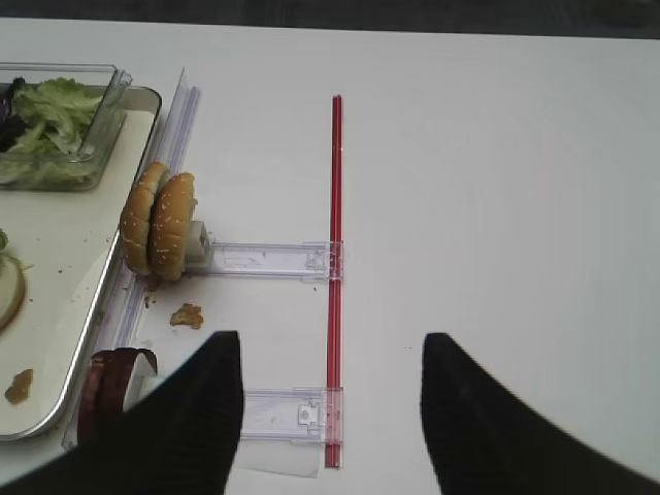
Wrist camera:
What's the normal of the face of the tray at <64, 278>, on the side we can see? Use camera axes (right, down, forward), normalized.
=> [0.04, -0.59, -0.81]
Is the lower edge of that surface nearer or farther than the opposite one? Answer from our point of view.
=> Nearer.
